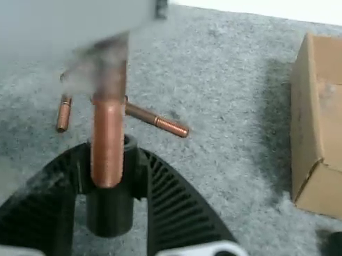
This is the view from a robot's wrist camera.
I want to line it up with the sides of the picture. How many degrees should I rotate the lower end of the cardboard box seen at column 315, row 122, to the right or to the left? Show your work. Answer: Ends: lower column 311, row 213; upper column 318, row 33
Result: turn it 2° to the right
